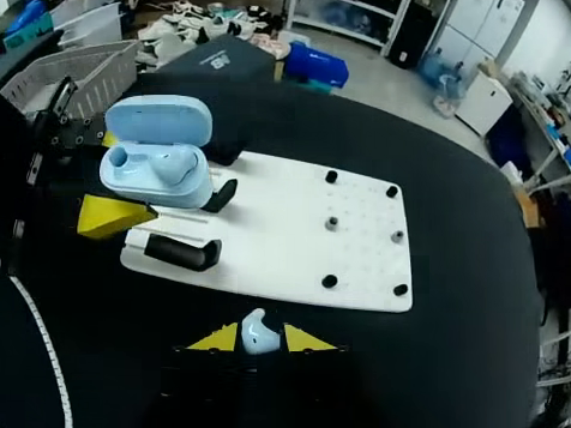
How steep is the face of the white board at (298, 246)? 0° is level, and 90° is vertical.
1°

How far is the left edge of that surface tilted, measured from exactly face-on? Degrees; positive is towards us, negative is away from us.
13

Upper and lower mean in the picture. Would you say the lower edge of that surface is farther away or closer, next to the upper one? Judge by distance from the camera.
closer

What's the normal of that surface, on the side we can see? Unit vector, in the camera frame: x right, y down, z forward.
(0.17, -0.47, -0.87)

